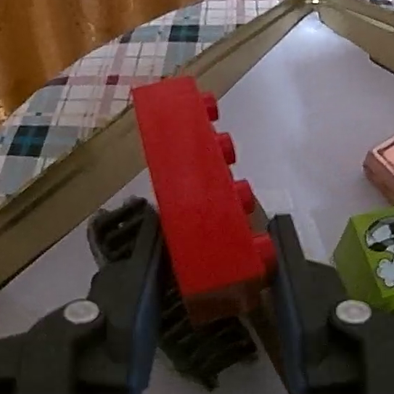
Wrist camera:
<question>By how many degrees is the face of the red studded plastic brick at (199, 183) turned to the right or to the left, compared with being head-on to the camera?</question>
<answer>left by 4 deg</answer>
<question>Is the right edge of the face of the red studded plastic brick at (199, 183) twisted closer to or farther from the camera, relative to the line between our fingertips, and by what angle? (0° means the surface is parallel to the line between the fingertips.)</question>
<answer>closer by 2 deg</answer>
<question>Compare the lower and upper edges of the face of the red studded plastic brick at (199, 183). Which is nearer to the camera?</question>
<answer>lower</answer>
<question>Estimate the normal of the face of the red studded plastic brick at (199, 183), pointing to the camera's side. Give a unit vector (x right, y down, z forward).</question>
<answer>[-0.06, -0.48, -0.88]</answer>
